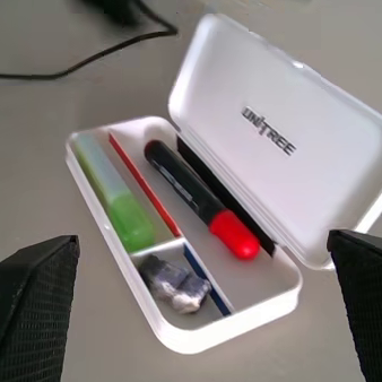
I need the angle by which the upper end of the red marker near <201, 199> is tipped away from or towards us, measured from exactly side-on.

away by 38°

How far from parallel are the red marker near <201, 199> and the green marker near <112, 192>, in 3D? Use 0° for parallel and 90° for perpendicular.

4°

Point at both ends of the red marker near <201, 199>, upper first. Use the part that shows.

<147, 143> and <255, 256>

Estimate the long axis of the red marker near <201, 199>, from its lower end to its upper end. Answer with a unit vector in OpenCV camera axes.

(-0.54, -0.57, 0.62)

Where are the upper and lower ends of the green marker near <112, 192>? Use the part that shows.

<78, 135> and <146, 248>

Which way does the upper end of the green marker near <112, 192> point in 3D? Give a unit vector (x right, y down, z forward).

(-0.47, -0.59, 0.65)

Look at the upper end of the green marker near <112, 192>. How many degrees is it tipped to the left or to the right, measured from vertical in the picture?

left by 31°

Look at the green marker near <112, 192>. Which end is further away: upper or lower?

upper

